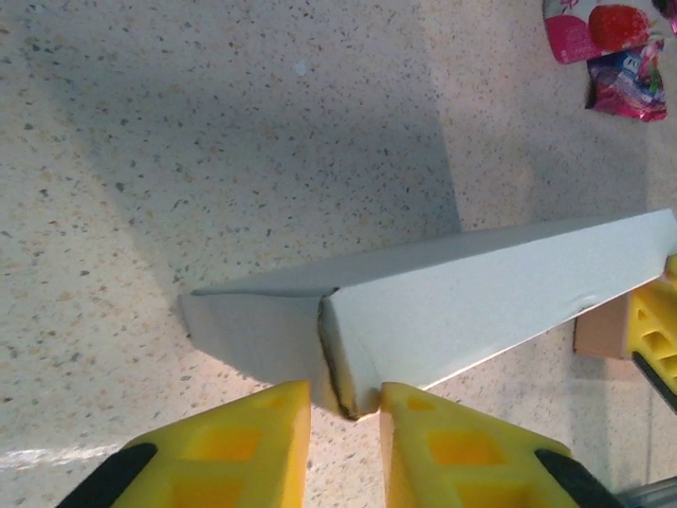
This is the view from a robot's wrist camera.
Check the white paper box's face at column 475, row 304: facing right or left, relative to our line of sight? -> right
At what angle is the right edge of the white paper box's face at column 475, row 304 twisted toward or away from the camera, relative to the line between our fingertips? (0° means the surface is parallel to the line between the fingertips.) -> away from the camera by 32°
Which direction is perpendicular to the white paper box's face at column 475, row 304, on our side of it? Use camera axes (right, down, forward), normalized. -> [0.51, -0.12, -0.85]
